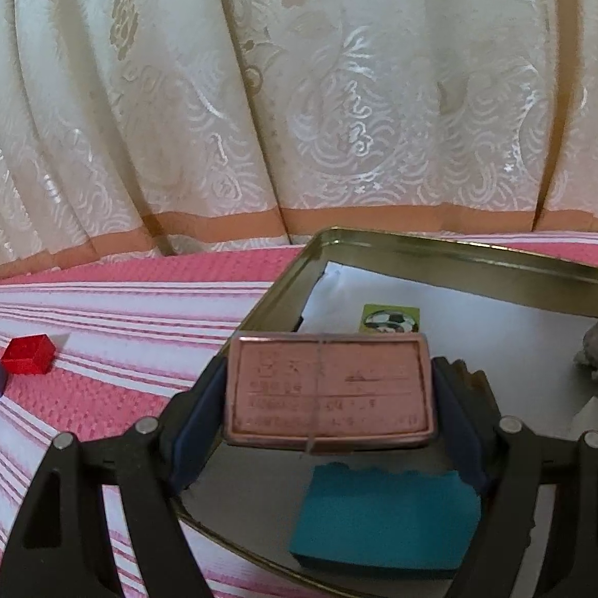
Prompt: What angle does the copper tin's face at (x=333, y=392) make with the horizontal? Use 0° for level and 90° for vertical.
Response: 16°.

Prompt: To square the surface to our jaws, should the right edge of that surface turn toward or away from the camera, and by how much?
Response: Turn it 1° away from the camera.

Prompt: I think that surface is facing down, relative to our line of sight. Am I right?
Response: No.

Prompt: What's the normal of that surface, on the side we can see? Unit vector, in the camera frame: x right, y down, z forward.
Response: x=-0.07, y=-0.57, z=-0.82

